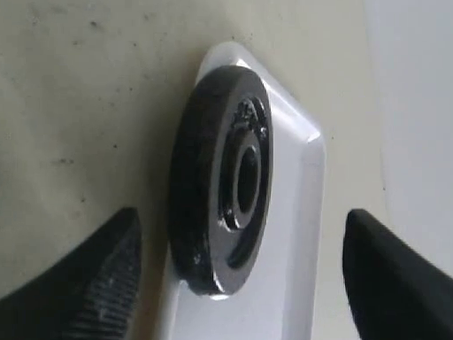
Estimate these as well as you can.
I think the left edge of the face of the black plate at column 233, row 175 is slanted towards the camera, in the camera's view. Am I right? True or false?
True

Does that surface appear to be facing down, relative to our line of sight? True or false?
True

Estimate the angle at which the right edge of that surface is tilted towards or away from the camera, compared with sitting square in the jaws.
Away from the camera by 71 deg

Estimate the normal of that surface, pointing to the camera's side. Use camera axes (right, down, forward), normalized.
[0.93, 0.10, -0.35]

